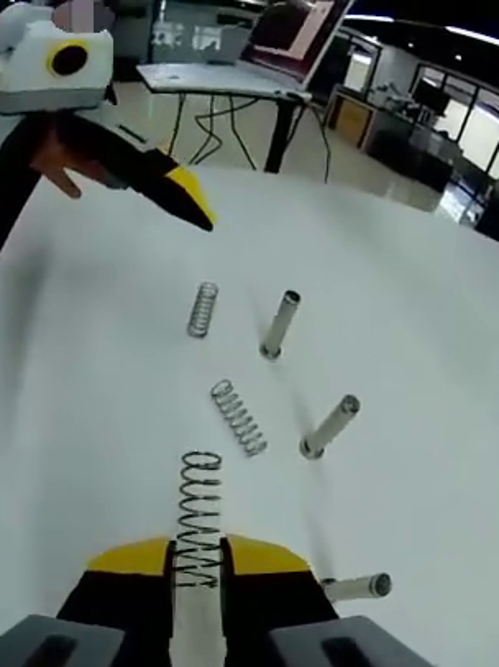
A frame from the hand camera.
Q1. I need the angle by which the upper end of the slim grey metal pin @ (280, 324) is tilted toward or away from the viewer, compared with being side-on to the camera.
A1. 44° toward the viewer

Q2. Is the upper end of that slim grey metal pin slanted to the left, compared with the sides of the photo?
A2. no

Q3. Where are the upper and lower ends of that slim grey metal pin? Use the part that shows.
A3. (295, 291) and (266, 358)

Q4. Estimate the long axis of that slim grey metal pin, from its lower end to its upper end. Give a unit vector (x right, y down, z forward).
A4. (0.23, -0.65, -0.73)

